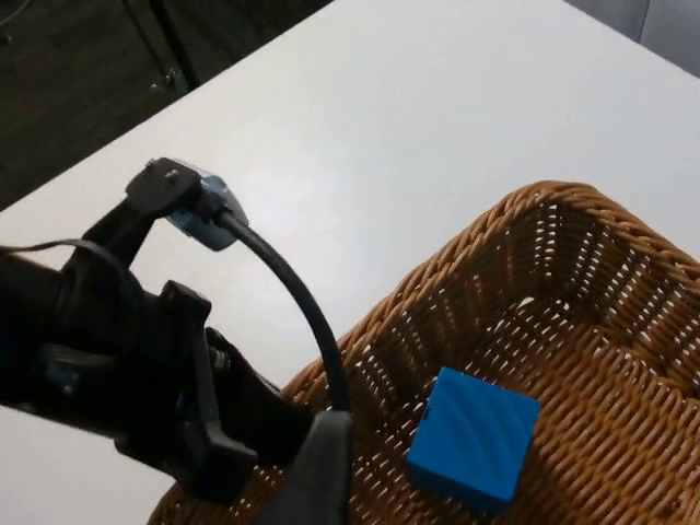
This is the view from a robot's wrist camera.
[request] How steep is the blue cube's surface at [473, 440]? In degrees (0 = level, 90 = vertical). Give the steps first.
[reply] Normal (right, down, forward): x=-0.15, y=-0.50, z=-0.85
Up: x=-0.14, y=-0.54, z=-0.83
Result: 3 degrees
